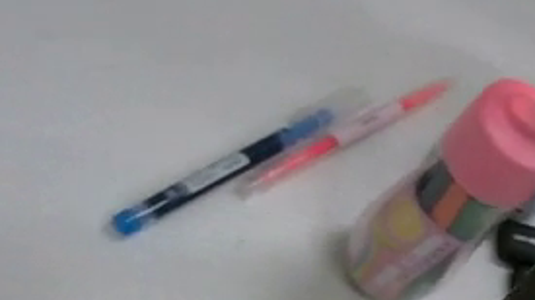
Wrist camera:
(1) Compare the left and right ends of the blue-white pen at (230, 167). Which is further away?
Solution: The right end
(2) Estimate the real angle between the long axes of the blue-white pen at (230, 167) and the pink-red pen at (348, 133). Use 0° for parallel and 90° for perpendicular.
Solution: 3 deg
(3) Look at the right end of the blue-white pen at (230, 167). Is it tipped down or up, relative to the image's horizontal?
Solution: Up
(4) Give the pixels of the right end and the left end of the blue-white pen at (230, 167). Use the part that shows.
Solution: (335, 112) and (112, 229)
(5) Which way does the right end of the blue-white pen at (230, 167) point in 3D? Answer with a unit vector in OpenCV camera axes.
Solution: [0.69, -0.40, 0.60]
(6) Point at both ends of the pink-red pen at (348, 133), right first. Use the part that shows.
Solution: (448, 82) and (241, 188)
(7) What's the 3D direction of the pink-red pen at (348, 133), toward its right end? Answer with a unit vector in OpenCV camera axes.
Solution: [0.73, -0.39, 0.57]
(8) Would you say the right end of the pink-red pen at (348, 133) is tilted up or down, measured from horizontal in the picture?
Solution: Up
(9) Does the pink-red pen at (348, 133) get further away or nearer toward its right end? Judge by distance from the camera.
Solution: Further away
